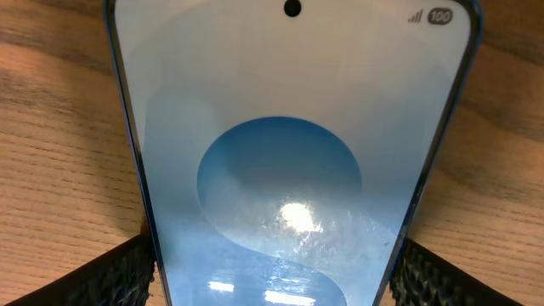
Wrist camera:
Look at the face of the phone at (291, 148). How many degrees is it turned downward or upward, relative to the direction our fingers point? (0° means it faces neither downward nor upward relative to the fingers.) Down by 1°
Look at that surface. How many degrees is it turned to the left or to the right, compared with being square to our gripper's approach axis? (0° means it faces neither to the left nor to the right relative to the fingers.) Left by 2°
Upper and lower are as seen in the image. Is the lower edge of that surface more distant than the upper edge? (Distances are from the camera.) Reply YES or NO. YES
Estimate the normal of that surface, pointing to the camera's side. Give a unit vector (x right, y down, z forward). [-0.04, 0.45, -0.89]
